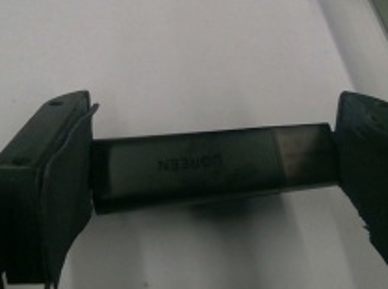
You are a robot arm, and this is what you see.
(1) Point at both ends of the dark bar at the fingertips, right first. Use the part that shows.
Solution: (x=335, y=154) and (x=91, y=180)
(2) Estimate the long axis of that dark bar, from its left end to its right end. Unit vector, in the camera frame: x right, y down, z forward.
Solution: x=0.98, y=-0.10, z=0.16
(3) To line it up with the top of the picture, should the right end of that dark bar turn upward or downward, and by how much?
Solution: turn it down by 6 degrees
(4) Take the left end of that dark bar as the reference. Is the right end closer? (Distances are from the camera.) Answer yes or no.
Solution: no
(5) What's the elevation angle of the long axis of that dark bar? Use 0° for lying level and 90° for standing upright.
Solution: 2 degrees
